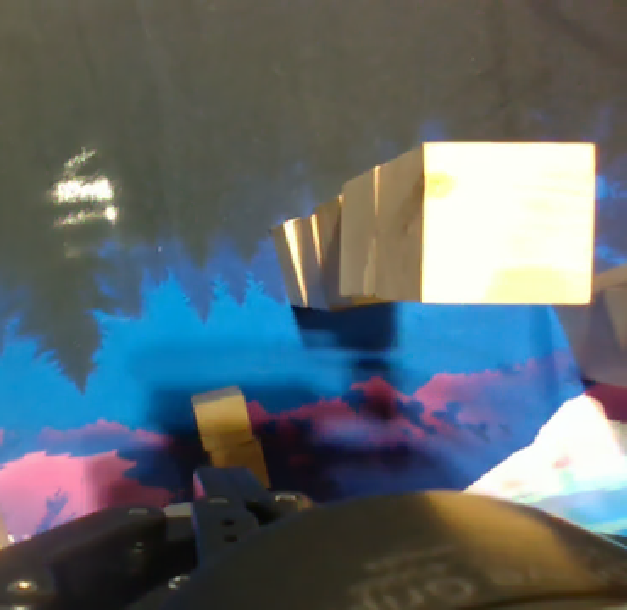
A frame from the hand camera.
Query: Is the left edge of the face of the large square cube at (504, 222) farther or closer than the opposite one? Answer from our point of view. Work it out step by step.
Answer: Normal (right, down, forward): x=0.23, y=0.04, z=-0.97
Result: closer
